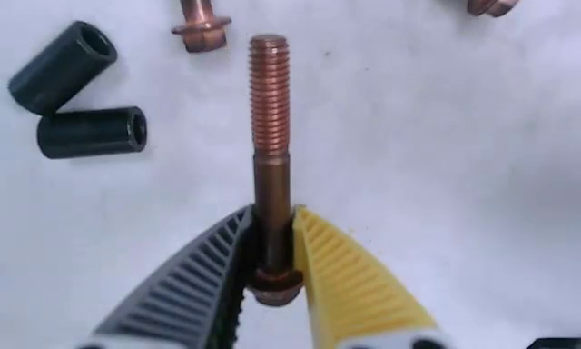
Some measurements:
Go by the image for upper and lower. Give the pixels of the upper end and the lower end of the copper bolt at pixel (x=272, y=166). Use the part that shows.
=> (x=267, y=34) and (x=277, y=306)
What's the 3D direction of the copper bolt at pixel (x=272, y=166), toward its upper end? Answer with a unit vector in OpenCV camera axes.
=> (-0.02, -0.94, -0.35)
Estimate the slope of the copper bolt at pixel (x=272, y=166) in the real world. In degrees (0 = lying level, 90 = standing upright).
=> 13°
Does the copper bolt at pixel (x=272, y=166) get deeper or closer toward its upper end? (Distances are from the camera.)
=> closer
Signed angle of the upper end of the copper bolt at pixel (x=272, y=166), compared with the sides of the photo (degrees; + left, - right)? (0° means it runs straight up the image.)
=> 2
